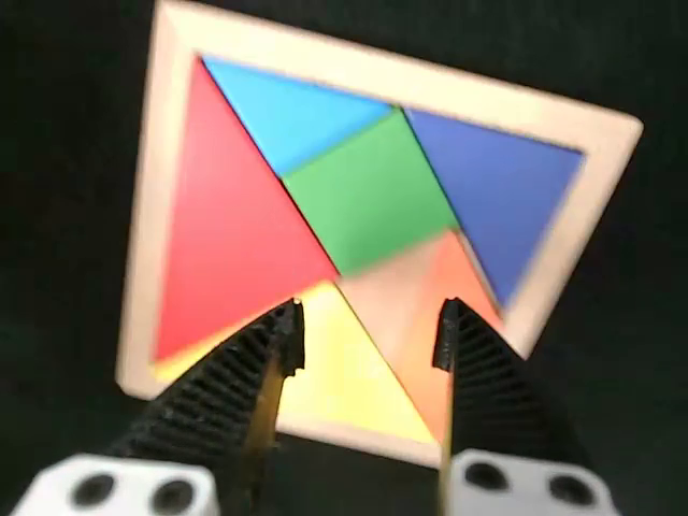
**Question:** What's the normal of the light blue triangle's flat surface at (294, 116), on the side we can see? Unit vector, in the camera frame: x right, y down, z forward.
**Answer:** [0.02, 0.40, -0.92]

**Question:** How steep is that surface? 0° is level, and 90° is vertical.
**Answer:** 3 degrees

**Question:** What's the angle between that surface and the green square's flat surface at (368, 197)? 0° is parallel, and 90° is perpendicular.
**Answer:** 4 degrees

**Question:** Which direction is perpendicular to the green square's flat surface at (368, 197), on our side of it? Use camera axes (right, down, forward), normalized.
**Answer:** [-0.05, 0.38, -0.92]

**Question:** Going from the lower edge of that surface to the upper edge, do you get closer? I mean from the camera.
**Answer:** yes

